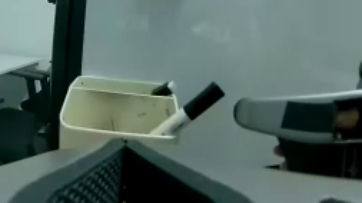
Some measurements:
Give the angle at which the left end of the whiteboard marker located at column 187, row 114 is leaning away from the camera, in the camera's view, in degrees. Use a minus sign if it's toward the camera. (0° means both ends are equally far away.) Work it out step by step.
Ends: left column 153, row 137; right column 220, row 88
Axis, right to left (right, down, forward): (-0.78, 0.60, 0.15)
Result: 10

